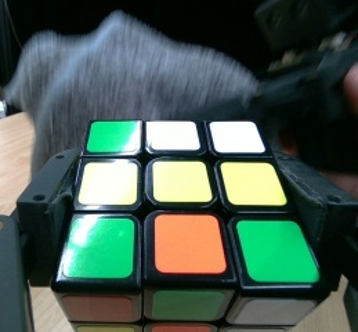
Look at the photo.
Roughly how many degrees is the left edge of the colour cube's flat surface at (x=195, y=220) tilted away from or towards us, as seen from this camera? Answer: Towards us by 7°
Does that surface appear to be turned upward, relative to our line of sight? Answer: Yes
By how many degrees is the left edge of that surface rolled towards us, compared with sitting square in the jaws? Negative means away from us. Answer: -2
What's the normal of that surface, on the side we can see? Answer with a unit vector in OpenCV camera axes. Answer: [0.06, -0.69, -0.72]
